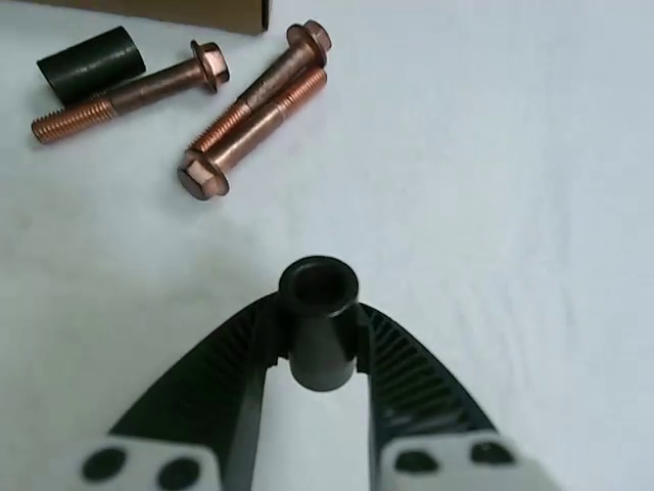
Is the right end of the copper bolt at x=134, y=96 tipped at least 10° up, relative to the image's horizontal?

yep

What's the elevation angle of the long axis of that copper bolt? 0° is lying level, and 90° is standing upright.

5°

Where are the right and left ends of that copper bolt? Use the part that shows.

x=225, y=61 and x=34, y=134

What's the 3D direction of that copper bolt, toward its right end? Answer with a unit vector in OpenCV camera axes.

[0.90, -0.42, 0.14]

